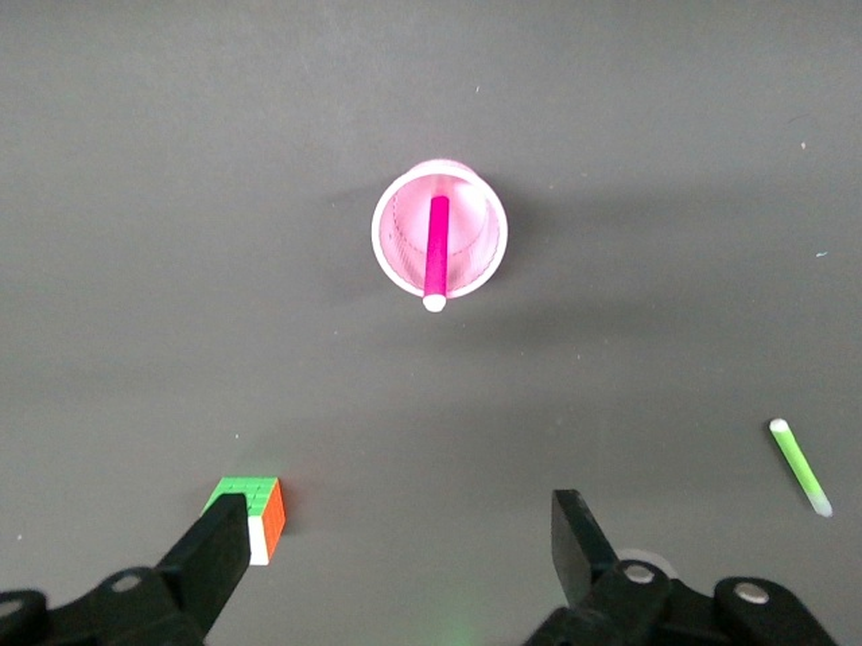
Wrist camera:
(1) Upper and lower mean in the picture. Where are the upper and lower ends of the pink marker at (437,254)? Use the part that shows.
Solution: (440,195) and (434,311)
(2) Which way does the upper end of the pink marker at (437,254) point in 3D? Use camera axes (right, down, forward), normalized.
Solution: [0.05, -0.84, 0.55]
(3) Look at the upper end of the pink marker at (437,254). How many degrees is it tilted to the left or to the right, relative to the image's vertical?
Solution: right by 3 degrees
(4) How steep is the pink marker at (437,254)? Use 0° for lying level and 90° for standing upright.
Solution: 55 degrees
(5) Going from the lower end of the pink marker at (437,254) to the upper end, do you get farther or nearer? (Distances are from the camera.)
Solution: farther
